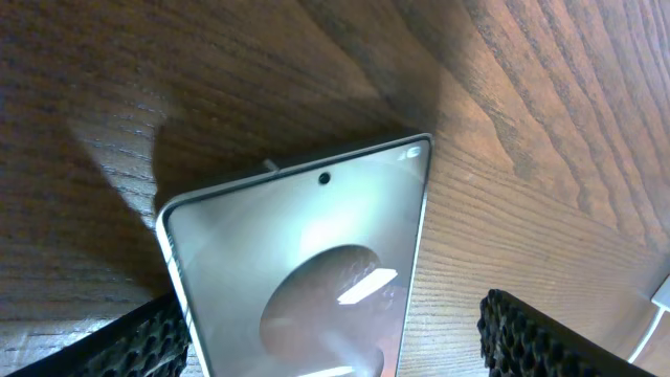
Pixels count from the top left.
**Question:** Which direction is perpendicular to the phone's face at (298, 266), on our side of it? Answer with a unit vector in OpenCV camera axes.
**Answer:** [0.51, 0.40, -0.76]

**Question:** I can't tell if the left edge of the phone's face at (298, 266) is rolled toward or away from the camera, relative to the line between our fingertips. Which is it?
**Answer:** Toward the camera.

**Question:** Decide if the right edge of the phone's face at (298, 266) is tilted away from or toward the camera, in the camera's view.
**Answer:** Away from the camera.

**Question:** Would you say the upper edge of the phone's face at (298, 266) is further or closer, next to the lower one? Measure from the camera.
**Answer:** Closer.

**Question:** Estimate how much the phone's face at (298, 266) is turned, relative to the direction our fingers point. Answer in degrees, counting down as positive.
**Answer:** 1

